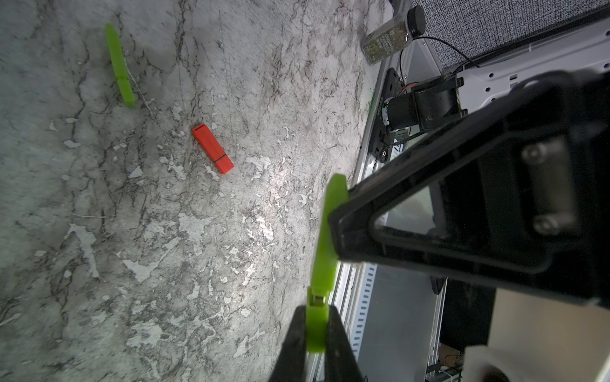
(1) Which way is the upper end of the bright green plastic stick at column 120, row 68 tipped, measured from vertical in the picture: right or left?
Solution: Left.
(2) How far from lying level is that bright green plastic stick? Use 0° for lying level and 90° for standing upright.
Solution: 2°.
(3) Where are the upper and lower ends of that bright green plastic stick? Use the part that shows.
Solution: column 108, row 23 and column 130, row 107
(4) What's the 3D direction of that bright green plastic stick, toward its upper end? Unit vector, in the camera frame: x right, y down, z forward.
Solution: [-0.18, -0.98, -0.10]
